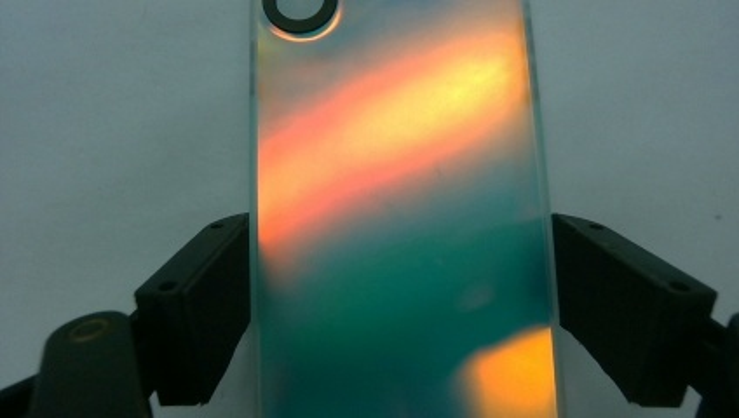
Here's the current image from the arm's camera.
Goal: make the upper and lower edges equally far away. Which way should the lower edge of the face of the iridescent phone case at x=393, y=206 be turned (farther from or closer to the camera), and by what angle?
turn it farther from the camera by 7°
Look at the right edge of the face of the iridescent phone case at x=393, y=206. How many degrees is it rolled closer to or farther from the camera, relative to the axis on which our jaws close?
farther by 1°
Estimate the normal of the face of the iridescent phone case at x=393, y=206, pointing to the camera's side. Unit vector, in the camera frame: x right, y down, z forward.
[0.01, -0.12, -0.99]
